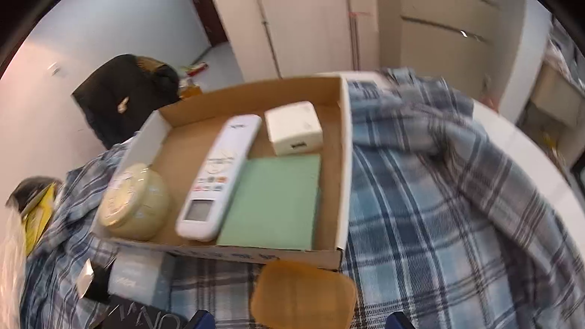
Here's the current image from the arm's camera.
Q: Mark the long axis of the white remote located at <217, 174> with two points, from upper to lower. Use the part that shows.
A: <247, 110> and <193, 241>
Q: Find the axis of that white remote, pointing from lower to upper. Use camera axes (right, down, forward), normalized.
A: [0.16, -0.74, 0.65]
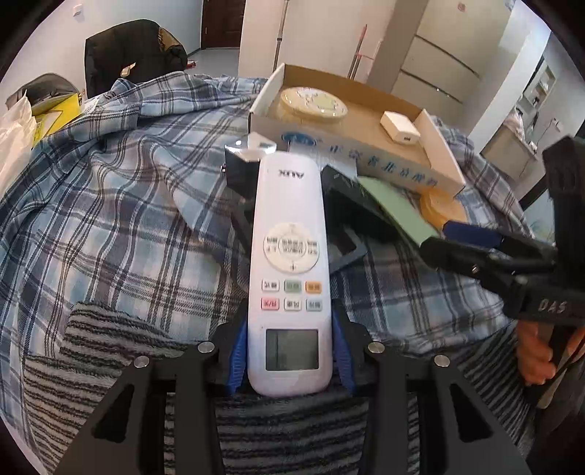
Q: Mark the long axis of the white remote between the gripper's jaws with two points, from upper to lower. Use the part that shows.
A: <290, 151> and <288, 396>
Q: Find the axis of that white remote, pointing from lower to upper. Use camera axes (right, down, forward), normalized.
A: [0.01, -0.89, 0.45]
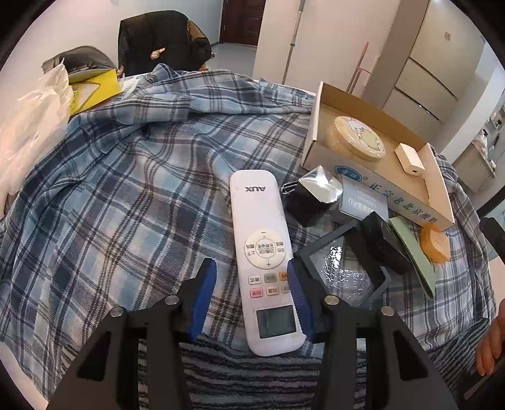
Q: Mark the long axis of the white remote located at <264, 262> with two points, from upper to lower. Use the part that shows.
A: <252, 168> and <274, 355>
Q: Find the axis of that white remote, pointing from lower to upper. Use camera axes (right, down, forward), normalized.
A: [-0.10, -0.86, 0.49]
